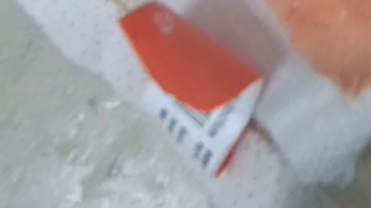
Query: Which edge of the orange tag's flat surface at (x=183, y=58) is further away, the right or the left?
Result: Left
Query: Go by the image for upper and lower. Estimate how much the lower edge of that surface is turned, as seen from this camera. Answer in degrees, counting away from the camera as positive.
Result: -35
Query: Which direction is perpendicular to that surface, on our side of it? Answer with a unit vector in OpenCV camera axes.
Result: (-0.17, -0.52, -0.84)
